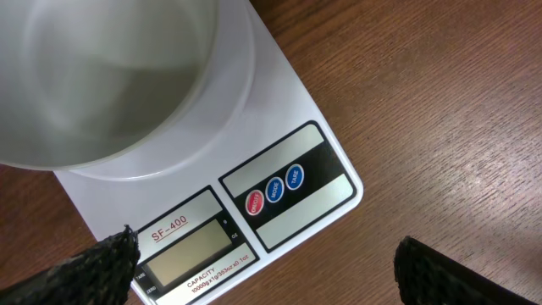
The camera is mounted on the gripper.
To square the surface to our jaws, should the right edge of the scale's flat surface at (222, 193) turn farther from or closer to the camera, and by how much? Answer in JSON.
{"turn": "closer", "degrees": 5}
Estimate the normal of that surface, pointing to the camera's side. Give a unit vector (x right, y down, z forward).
x=0.09, y=0.05, z=-0.99
